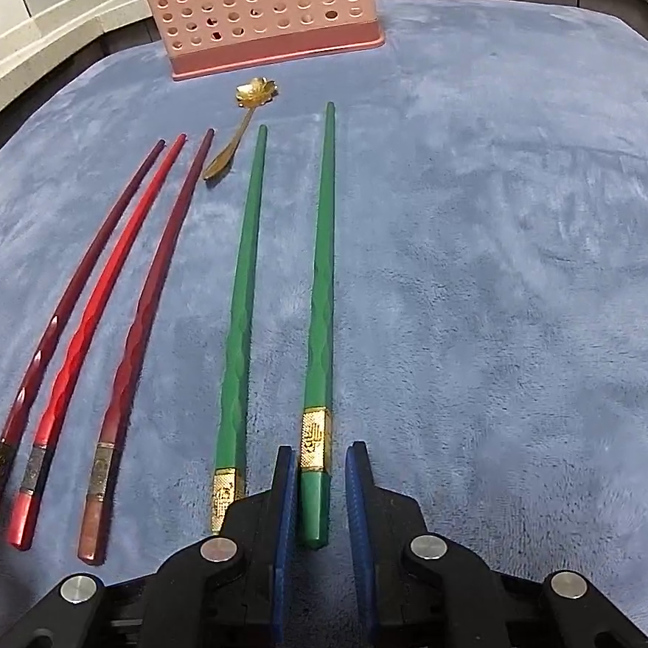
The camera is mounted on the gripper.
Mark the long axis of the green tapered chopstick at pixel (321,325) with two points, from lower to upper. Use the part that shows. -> (312,548) and (330,102)
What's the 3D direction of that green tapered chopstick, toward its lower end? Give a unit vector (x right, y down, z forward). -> x=-0.03, y=0.78, z=-0.62
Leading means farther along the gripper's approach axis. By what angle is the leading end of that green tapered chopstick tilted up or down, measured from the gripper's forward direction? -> 40° up
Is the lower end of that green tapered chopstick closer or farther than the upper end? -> closer
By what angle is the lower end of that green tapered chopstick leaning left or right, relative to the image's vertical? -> 2° left
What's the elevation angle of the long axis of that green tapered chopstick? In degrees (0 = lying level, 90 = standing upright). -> 1°
